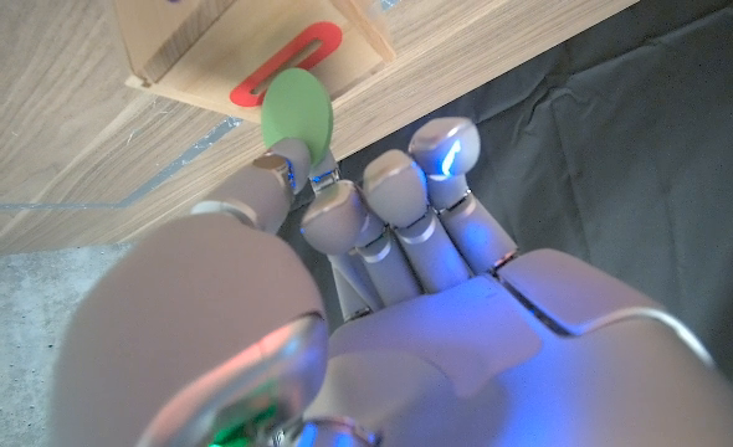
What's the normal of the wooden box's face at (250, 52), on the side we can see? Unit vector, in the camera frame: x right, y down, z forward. (0.30, 0.95, -0.09)
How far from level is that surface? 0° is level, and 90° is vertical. 1°
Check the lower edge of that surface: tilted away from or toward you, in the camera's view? Away
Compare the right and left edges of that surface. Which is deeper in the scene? Right
